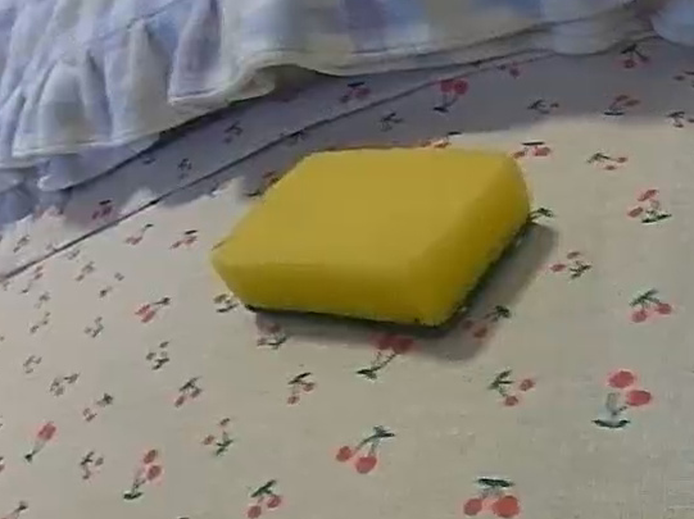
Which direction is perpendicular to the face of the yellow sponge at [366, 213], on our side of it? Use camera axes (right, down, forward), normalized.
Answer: (-0.43, -0.70, -0.57)
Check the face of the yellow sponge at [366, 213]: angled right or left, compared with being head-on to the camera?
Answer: Left
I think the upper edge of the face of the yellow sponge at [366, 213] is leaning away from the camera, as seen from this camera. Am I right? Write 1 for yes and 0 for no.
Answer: 1
